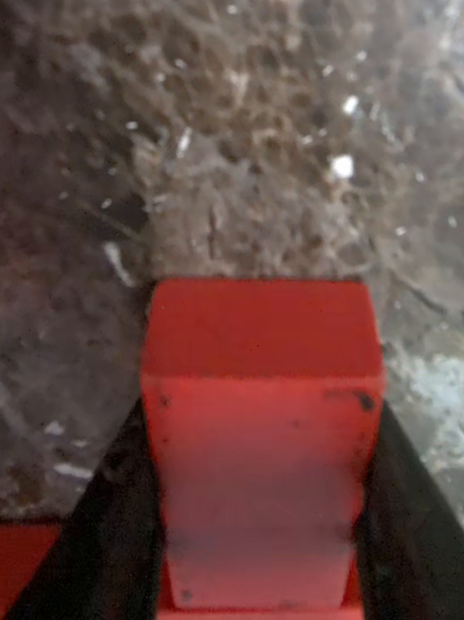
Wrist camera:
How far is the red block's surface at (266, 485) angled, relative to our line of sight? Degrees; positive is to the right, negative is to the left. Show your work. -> Normal (right, down, forward): [-0.04, 0.76, -0.65]
Result: 0
